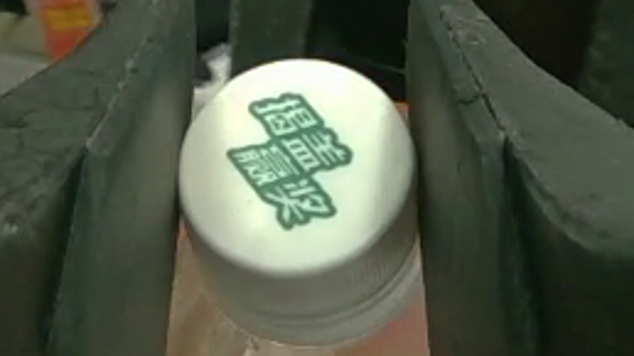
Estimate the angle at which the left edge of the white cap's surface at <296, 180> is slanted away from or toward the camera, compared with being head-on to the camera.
6 degrees away from the camera
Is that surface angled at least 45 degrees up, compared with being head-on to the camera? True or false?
false
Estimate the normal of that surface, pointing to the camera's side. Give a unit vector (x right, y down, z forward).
[-0.07, -0.41, -0.91]
